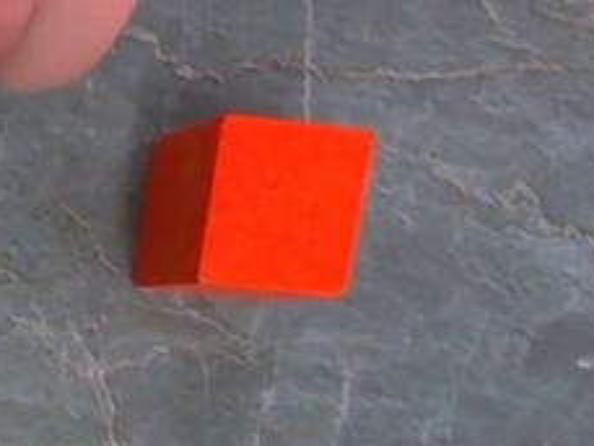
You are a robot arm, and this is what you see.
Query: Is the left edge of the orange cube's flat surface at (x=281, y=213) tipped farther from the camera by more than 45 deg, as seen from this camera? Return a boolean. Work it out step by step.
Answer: Normal (right, down, forward): x=0.48, y=-0.04, z=-0.88
Result: False
